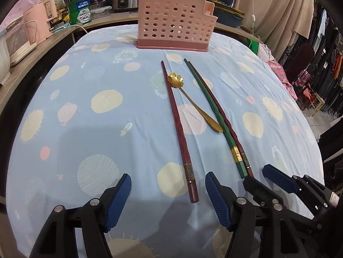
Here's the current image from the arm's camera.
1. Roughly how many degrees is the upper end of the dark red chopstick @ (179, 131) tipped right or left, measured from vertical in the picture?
left by 13°
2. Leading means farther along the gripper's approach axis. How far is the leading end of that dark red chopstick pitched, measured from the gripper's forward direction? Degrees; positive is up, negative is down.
46
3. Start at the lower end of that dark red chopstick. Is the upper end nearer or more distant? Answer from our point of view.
more distant
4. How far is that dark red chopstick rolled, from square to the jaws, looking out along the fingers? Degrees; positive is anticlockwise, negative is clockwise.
12
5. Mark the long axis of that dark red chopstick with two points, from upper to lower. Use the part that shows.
(162, 60) and (195, 202)
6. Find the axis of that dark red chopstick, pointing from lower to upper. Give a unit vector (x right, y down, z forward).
[-0.17, -0.83, 0.52]
